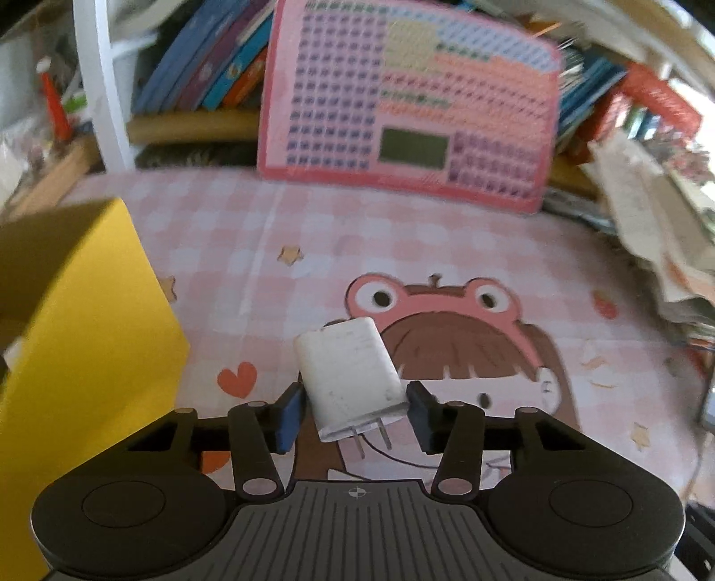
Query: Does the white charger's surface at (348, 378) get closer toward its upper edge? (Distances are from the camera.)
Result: nope
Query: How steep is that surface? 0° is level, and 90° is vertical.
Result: 7 deg
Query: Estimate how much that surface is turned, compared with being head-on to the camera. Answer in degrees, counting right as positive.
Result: -6
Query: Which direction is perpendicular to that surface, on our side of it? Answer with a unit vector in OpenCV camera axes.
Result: (-0.07, -0.64, -0.77)
